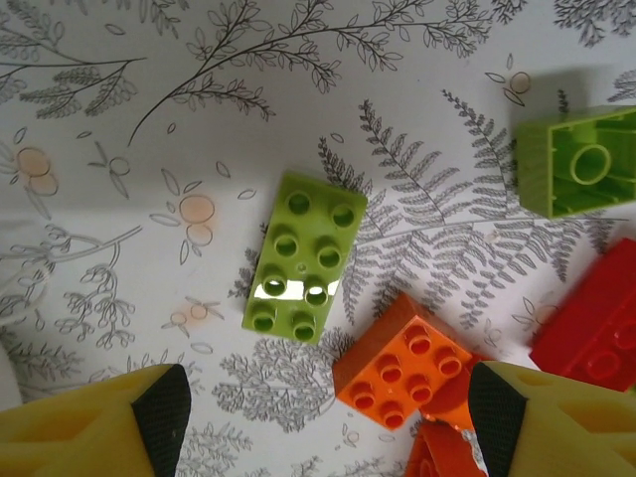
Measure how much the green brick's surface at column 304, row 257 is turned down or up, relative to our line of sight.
22° down
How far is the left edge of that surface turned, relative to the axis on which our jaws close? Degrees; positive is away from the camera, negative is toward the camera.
-5
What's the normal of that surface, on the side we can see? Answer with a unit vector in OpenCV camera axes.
(0.07, 0.33, -0.94)
